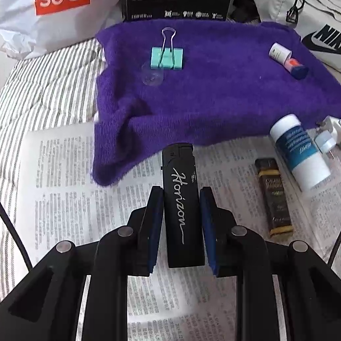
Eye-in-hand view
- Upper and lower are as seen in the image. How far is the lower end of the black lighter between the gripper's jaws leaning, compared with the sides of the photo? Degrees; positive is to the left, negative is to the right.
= -5
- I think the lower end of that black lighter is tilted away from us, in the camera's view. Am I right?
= no
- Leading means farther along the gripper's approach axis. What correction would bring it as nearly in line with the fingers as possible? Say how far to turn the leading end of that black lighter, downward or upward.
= turn it downward by 43 degrees
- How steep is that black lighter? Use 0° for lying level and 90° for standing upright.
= 3 degrees
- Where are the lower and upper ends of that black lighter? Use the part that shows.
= (186, 267) and (176, 143)
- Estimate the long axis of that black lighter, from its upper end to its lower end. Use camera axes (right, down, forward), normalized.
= (0.06, 0.92, -0.40)
